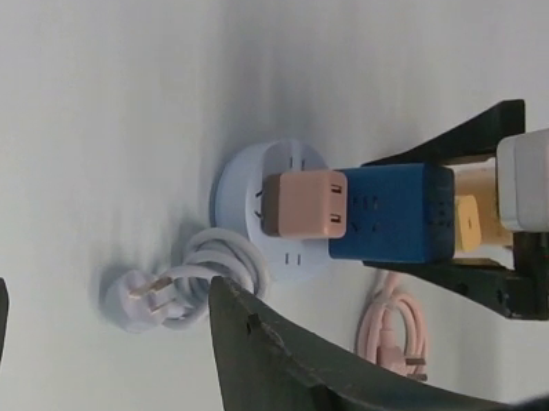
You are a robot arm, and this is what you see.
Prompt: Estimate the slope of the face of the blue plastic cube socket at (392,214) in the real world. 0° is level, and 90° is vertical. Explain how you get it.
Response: Normal (right, down, forward): (-0.53, 0.01, -0.85)
Up: (0.74, -0.03, -0.67)
Result: 80 degrees.

